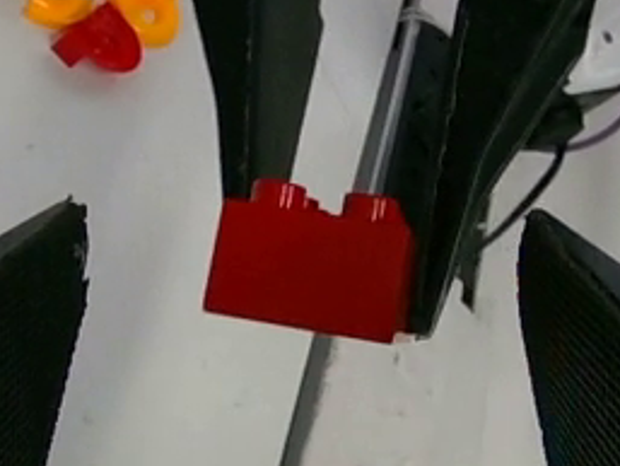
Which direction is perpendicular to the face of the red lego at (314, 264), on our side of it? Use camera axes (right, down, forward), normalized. [-0.10, -0.16, -0.98]
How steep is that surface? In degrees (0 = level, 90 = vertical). 48 degrees
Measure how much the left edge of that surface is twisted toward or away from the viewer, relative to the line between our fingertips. away from the viewer by 4 degrees
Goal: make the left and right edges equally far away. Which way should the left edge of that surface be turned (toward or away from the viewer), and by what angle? turn it toward the viewer by 6 degrees
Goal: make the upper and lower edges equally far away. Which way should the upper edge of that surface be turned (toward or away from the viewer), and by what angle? turn it toward the viewer by 7 degrees
